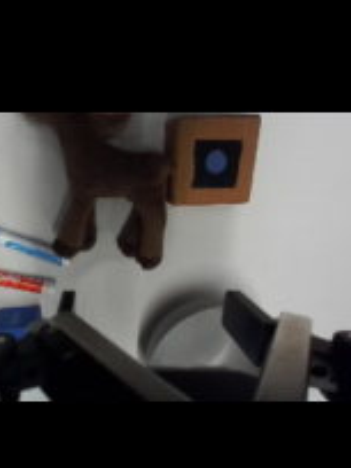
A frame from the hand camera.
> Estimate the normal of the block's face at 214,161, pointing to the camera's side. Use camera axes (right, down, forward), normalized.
[0.33, 0.23, -0.92]
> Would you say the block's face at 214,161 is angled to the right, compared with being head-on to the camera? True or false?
True.
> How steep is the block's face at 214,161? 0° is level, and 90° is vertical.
0 degrees.
